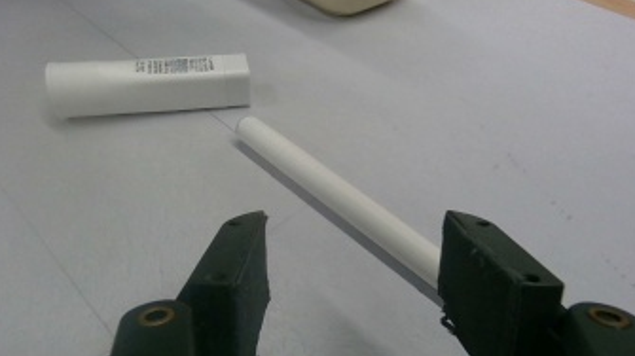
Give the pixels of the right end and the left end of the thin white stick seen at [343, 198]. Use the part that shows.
[446, 276] and [240, 121]
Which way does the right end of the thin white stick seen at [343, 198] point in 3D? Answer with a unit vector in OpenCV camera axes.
[0.72, 0.54, -0.44]
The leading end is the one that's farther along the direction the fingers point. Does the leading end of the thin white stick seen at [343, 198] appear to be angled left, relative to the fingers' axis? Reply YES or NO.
YES
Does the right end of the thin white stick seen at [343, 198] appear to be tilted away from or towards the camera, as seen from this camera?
towards the camera
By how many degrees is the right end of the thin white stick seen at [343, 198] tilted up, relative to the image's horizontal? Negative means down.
-37
